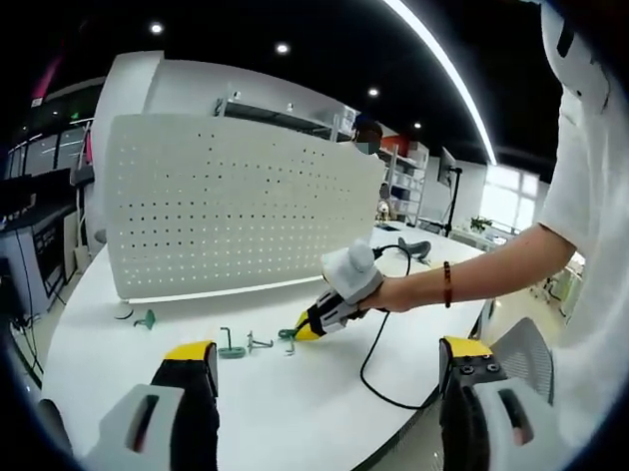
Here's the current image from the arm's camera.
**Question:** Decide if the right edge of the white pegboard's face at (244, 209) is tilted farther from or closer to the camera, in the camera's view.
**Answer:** farther from the camera

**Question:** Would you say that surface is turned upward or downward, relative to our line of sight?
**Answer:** downward

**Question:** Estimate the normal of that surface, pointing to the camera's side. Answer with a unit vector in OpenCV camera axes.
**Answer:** (0.56, 0.29, -0.77)

